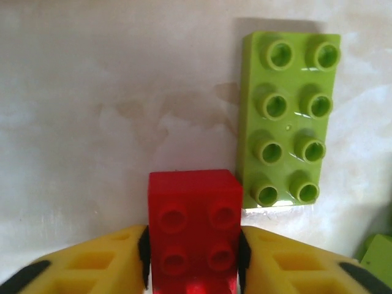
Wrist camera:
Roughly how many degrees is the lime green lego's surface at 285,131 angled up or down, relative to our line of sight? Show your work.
Normal (right, down, forward): x=0.10, y=0.25, z=-0.96
Result: 12 deg down
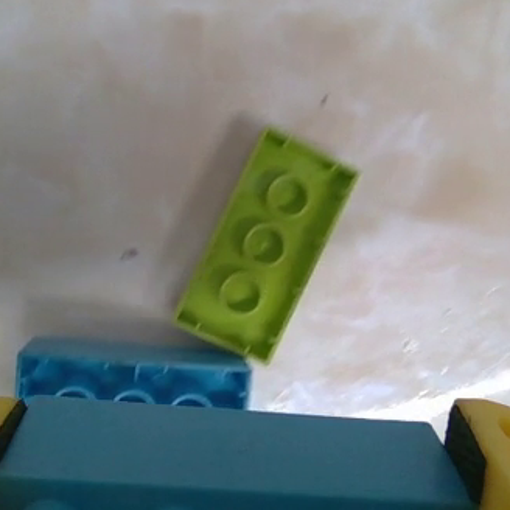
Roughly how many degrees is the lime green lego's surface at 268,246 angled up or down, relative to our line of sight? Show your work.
Normal (right, down, forward): x=0.11, y=0.06, z=-0.99
Result: 3 deg down
